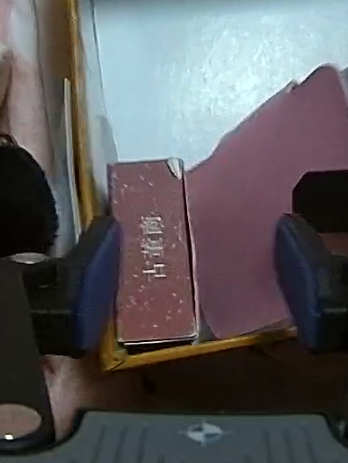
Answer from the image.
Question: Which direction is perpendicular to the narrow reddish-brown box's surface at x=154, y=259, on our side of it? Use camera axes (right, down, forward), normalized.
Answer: [0.01, -0.24, -0.97]

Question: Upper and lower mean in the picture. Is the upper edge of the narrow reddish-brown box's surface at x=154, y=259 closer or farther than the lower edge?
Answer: farther

